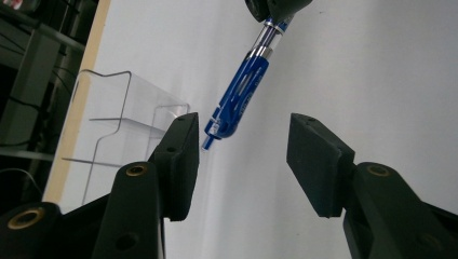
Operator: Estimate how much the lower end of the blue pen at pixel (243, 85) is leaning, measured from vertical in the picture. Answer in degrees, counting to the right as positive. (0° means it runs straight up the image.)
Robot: -29
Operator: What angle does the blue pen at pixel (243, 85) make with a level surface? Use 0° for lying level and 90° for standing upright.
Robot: 7 degrees
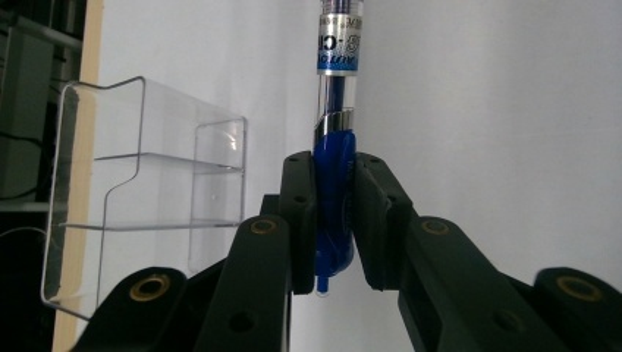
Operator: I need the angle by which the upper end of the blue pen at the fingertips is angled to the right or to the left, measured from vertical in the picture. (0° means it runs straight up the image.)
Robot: to the right by 1 degree
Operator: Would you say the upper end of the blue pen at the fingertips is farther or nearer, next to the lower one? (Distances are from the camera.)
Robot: nearer
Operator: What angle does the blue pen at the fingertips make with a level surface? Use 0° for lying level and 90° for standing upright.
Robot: 19 degrees
